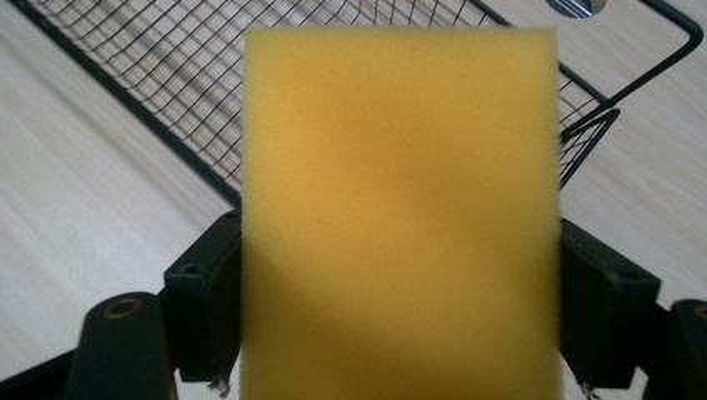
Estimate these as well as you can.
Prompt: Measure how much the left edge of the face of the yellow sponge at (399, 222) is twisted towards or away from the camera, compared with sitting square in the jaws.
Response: 0 degrees

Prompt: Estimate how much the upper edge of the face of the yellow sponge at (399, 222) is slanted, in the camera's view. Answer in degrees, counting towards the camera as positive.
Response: 3

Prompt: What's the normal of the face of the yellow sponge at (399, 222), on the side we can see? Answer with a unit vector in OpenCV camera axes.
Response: [0.01, 0.00, -1.00]

